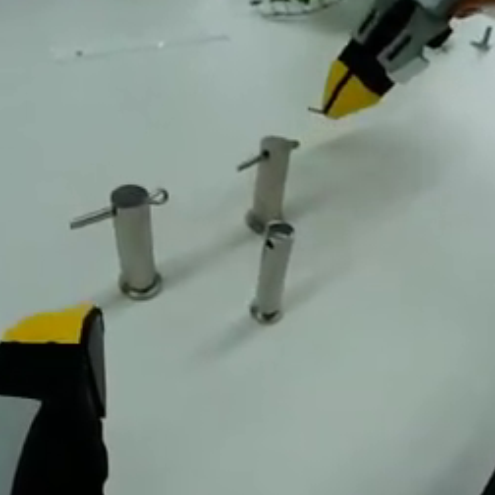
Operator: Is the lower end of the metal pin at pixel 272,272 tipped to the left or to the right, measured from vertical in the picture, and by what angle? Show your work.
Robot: Ends: lower 263,323; upper 281,221
Result: To the left by 10°.
